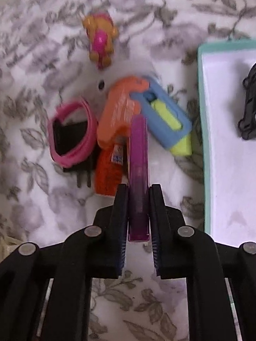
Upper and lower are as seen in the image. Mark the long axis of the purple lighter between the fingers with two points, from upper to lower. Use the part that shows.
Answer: x=138, y=114 and x=138, y=241
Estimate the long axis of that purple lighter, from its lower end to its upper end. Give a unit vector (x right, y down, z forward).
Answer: x=0.02, y=-0.92, z=0.40
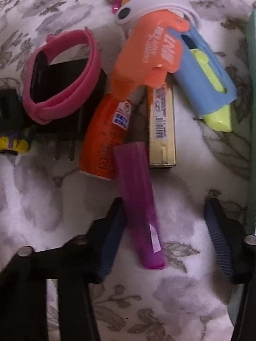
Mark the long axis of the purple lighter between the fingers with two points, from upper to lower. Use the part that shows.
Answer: x=129, y=143 and x=152, y=270
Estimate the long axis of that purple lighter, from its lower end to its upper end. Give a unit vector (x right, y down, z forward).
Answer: x=-0.15, y=-0.98, z=-0.11
